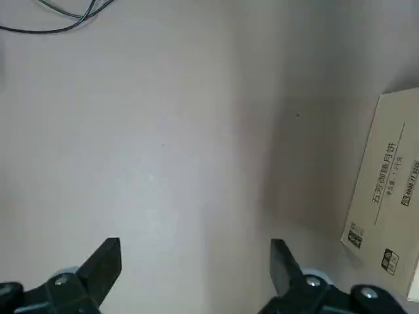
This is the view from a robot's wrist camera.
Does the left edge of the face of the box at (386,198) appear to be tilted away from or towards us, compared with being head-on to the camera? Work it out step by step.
Normal (right, down, forward): x=-0.98, y=-0.19, z=0.06
Result: away from us
